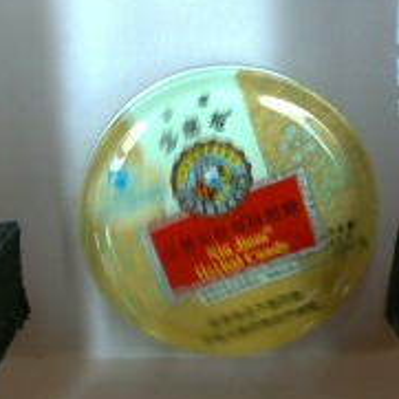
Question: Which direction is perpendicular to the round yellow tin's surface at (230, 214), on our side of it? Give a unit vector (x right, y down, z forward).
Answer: x=0.04, y=0.20, z=-0.98

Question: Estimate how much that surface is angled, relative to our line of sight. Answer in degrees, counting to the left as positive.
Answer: -6

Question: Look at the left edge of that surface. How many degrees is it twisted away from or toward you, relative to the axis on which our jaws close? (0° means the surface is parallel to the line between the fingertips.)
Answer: Away from me by 2°

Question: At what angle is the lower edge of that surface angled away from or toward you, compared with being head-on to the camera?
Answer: Away from me by 13°

